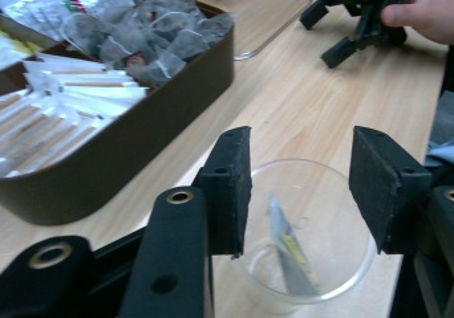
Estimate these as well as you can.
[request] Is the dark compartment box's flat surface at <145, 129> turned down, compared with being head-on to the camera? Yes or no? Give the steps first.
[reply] Normal (right, down, forward): (0.83, 0.46, -0.33)
Result: yes
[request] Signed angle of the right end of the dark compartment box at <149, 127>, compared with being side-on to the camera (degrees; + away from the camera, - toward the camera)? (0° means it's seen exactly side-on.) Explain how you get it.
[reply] Ends: right <244, 47>; left <32, 226>
Axis, left to right (right, down, forward): (0.57, -0.68, 0.47)
Result: 27
